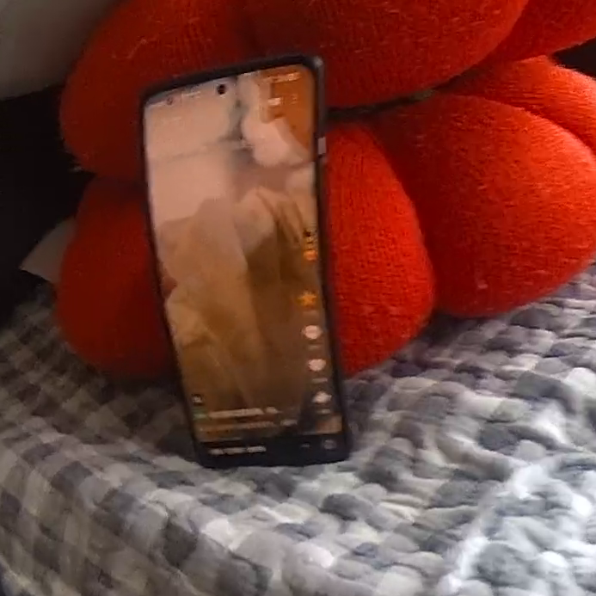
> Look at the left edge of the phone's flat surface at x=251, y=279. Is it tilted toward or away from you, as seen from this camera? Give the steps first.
Normal (right, down, forward): [-0.25, 0.34, -0.91]
Result: Away.
